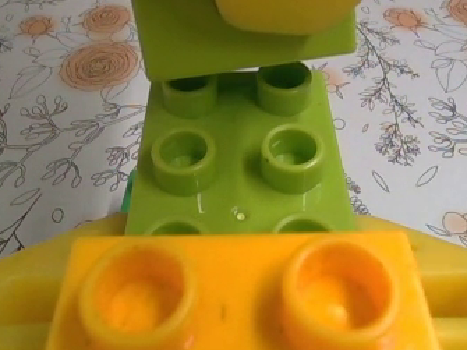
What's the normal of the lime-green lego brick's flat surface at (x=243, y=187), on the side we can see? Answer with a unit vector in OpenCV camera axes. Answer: (-0.03, -0.57, -0.82)
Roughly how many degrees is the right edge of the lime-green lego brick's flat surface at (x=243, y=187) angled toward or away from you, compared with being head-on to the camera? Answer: 1° toward
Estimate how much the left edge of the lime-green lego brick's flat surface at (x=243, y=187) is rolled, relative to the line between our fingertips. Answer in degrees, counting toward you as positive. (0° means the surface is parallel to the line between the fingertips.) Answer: 0
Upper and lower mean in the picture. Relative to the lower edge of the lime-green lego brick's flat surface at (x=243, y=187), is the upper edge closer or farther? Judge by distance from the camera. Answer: Farther
